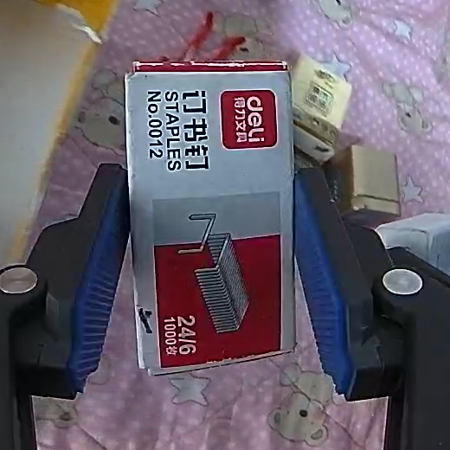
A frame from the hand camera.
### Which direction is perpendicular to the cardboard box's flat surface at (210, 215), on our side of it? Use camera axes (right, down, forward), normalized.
x=0.27, y=0.16, z=-0.95

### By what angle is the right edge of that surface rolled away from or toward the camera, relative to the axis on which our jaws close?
away by 13 degrees

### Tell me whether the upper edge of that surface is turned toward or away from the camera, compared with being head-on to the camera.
toward

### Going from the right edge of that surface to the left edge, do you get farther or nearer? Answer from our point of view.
nearer

